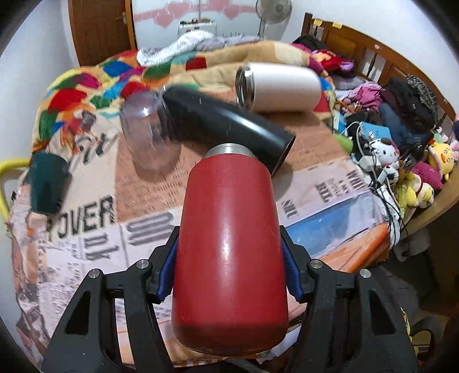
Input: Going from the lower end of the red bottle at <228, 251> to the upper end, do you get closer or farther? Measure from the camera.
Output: Farther.
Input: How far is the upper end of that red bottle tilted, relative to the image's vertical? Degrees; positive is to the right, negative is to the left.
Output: 4
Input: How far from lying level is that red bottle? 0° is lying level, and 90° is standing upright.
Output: 6°.
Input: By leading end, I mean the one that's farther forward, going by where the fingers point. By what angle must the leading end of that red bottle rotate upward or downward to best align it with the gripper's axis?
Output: Turn it down by 38°.
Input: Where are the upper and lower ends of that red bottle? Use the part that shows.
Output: <236, 144> and <219, 355>
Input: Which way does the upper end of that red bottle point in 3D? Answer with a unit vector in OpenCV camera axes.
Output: [0.07, -0.80, 0.59]
